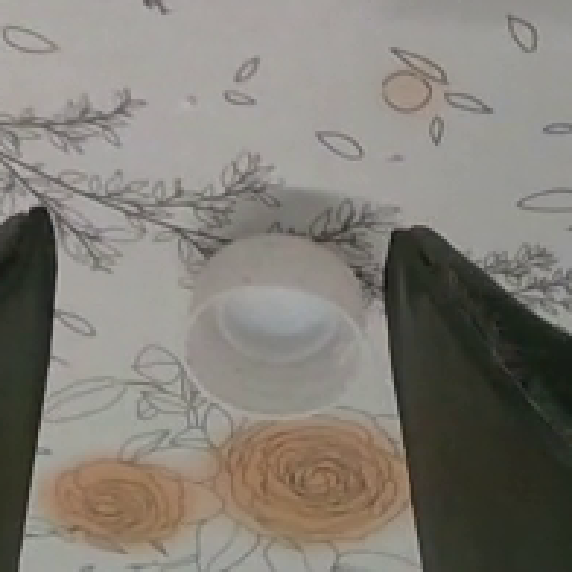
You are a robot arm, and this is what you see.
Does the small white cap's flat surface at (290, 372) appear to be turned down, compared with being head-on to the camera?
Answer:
Yes.
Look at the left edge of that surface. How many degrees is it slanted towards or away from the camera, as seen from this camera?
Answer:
4° towards.
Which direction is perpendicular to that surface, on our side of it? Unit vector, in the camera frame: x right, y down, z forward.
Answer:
x=0.05, y=0.59, z=-0.80
